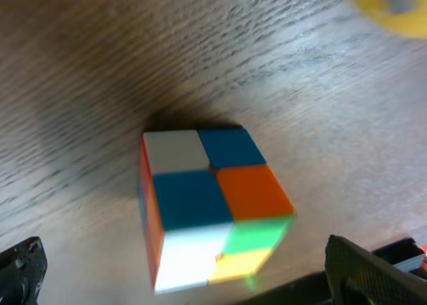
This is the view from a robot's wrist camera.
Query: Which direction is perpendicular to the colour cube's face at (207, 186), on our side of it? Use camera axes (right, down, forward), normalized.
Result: [0.23, -0.71, -0.67]
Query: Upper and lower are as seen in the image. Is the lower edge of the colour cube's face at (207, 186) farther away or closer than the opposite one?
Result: closer
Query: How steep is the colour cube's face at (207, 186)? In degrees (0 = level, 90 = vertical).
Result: 89°
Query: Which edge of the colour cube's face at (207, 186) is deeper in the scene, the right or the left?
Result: the right edge
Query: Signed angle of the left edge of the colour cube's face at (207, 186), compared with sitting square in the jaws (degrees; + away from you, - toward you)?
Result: -8
